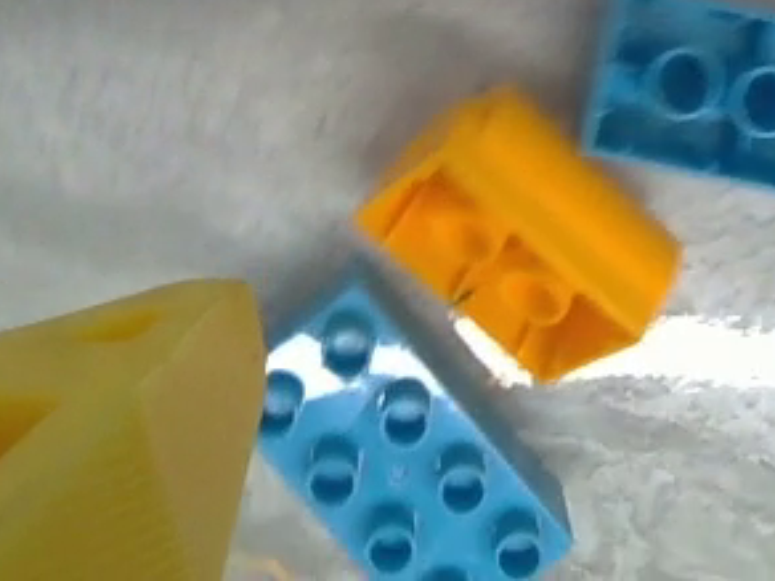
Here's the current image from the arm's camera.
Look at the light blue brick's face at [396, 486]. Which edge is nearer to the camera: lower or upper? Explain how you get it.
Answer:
Normal (right, down, forward): x=-0.01, y=0.31, z=-0.95
Result: upper
